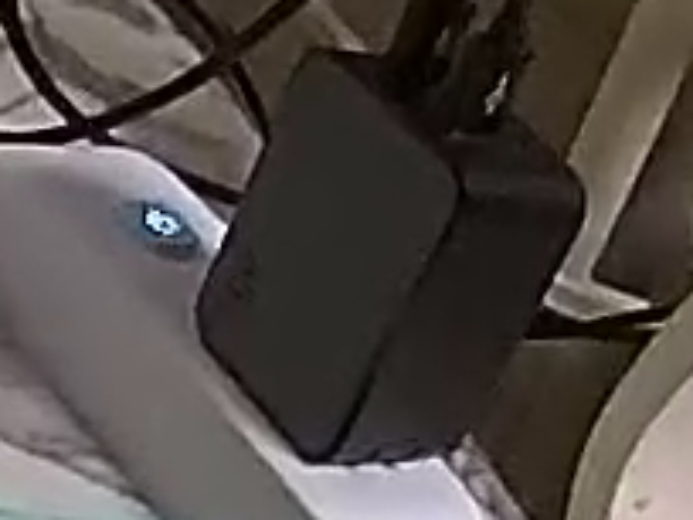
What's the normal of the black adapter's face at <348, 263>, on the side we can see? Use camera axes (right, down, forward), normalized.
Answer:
[-0.64, 0.02, -0.77]
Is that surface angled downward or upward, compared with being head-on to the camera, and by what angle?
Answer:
2° downward
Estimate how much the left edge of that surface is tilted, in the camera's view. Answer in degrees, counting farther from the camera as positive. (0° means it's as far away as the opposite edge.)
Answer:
39
